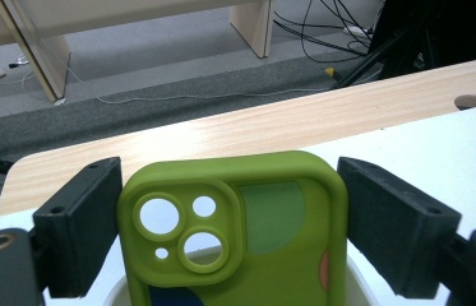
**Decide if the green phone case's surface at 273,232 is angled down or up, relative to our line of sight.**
Down

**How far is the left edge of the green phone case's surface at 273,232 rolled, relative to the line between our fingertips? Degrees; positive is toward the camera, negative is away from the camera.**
1

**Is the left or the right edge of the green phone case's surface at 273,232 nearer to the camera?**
Left

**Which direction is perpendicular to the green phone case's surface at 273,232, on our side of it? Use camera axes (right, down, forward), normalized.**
x=0.13, y=0.16, z=-0.98

